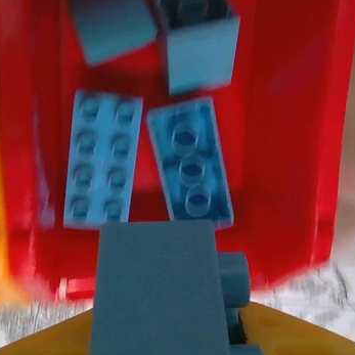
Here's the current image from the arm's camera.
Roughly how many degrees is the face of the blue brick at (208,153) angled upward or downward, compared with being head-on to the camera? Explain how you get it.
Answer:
Normal (right, down, forward): [0.13, 0.24, -0.96]
Result: Downward by 11°
